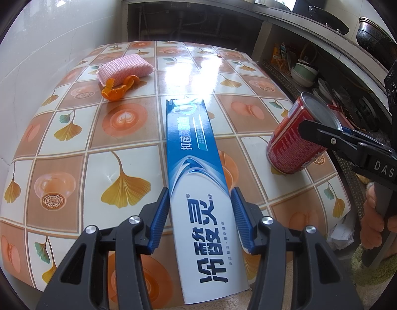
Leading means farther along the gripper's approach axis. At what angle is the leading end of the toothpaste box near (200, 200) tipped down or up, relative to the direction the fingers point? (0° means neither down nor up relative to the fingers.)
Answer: 36 degrees up
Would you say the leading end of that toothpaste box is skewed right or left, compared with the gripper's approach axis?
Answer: left
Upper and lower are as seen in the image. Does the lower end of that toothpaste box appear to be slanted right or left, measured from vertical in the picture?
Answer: right
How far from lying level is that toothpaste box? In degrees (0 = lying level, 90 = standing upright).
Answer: 5 degrees
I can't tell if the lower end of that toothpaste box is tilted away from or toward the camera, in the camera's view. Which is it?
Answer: toward
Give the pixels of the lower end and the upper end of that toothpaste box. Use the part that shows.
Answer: (218, 300) and (184, 96)
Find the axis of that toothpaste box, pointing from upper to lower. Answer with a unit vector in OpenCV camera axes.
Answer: x=0.14, y=0.78, z=-0.62
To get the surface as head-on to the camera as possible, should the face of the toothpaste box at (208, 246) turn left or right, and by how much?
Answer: turn it 9 degrees left
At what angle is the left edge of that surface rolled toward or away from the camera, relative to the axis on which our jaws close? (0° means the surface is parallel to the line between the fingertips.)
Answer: 5 degrees toward
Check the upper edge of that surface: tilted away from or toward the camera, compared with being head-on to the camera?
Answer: away
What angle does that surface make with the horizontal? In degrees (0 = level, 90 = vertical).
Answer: 12 degrees
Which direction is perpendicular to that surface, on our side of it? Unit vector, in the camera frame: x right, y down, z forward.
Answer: x=0.10, y=-0.72, z=-0.69
